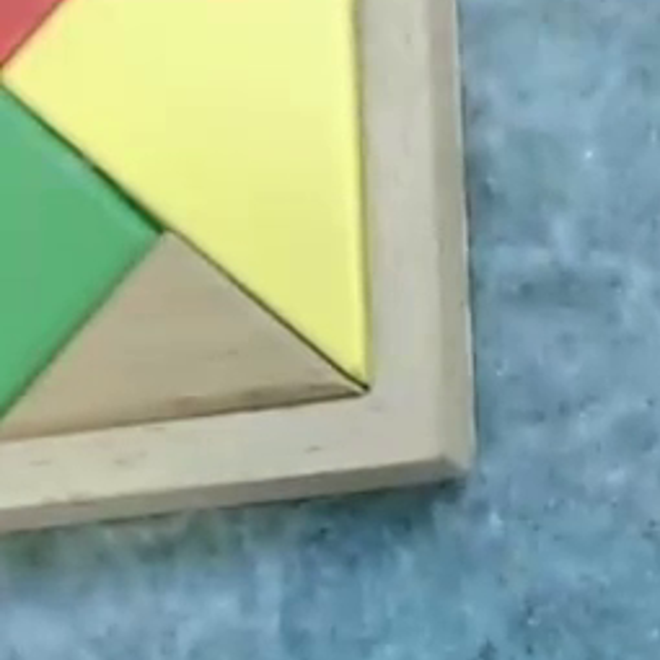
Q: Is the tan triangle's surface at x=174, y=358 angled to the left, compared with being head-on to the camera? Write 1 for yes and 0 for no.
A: 1
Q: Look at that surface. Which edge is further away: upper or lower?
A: Upper.
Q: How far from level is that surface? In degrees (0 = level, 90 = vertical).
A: 2°.
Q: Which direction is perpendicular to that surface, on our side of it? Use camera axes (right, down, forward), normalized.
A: [-0.46, -0.33, -0.82]
